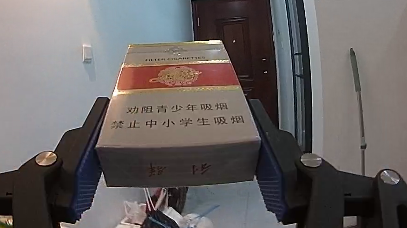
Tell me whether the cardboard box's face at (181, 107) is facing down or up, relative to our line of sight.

up

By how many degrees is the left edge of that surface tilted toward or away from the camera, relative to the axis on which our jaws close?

2° away from the camera

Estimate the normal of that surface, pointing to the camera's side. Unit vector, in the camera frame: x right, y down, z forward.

[0.01, -0.77, -0.64]

